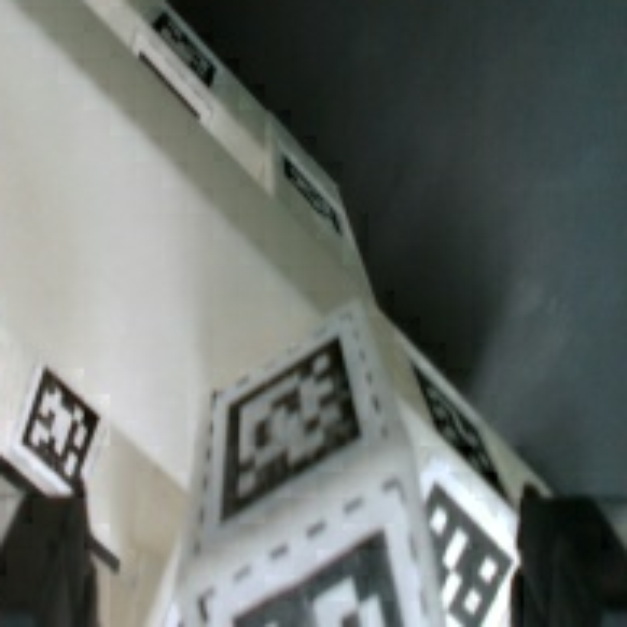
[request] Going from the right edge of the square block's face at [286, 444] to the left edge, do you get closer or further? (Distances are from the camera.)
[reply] Further.
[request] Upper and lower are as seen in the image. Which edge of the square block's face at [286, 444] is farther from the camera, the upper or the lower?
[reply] The upper edge.
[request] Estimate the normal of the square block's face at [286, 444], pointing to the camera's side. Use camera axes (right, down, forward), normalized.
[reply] [-0.34, -0.86, -0.37]
